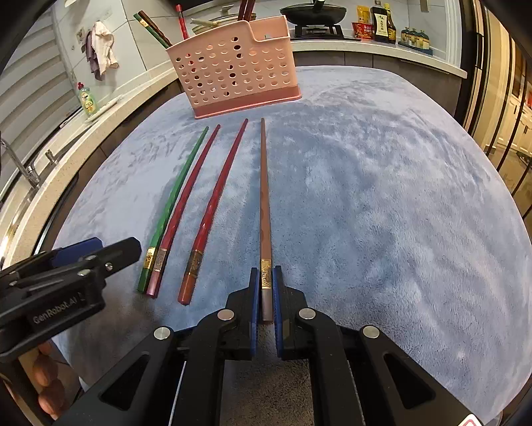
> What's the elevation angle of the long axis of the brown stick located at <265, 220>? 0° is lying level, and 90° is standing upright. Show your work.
Ends: lower <267, 322>; upper <263, 118>
Axis, upper to lower (right, down, forward): (0.02, 0.76, -0.64)
Up: (-0.20, -0.62, -0.76)
Result: 1°
